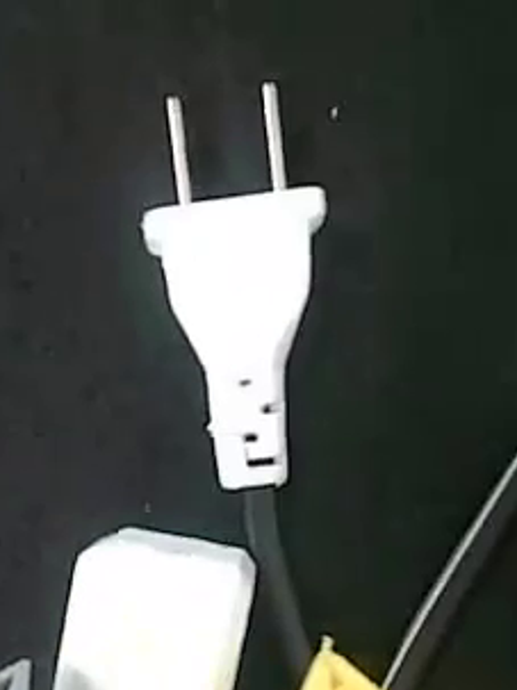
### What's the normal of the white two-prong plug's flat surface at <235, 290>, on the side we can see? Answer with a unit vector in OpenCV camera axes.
[0.04, -0.05, -1.00]

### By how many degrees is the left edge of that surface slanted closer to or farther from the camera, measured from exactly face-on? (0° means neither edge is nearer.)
1° closer to the camera.

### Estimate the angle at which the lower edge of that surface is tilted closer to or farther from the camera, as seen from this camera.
6° closer to the camera.

